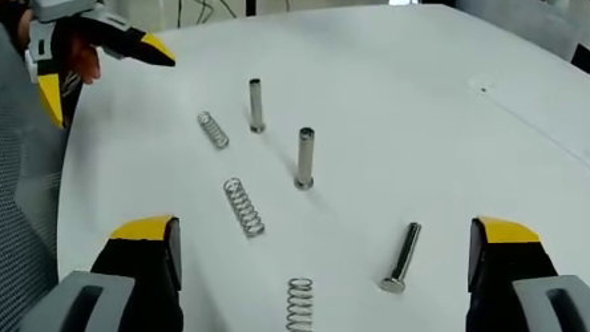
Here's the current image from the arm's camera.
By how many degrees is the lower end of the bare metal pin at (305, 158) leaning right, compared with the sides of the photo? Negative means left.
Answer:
-4
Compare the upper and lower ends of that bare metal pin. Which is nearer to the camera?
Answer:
upper
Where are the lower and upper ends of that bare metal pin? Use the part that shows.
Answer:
(303, 189) and (307, 127)
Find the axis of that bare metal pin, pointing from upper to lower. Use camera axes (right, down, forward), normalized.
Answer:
(-0.03, 0.69, 0.72)
